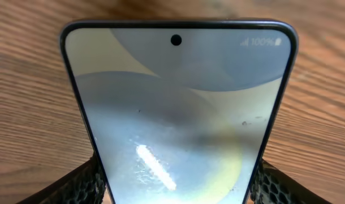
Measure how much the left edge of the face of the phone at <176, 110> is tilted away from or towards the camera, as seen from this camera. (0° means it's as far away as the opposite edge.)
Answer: 2° away
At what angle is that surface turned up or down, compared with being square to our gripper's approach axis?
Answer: 4° down
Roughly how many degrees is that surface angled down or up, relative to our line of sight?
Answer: 32° down
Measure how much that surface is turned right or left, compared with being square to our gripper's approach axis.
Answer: 0°
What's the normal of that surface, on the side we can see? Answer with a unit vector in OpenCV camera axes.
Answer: (-0.05, 0.50, -0.87)
